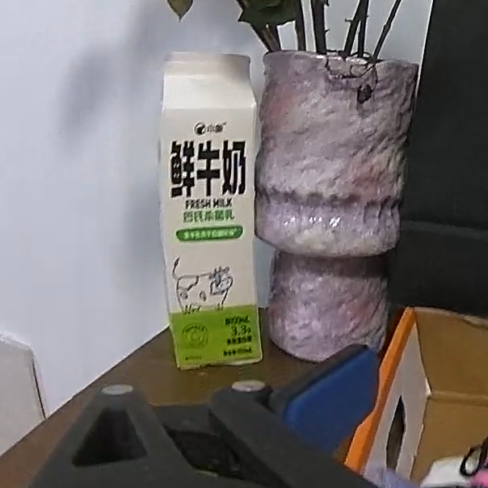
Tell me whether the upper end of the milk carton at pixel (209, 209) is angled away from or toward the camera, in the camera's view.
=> toward
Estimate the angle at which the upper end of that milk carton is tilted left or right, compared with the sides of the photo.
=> 1 degree left
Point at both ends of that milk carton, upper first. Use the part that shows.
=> (214, 53) and (219, 365)
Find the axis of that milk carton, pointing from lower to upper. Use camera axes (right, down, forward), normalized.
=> (-0.02, -0.97, -0.24)
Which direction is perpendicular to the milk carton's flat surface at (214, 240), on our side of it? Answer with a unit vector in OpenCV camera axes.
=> (0.16, 0.26, -0.95)
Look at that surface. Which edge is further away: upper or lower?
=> lower
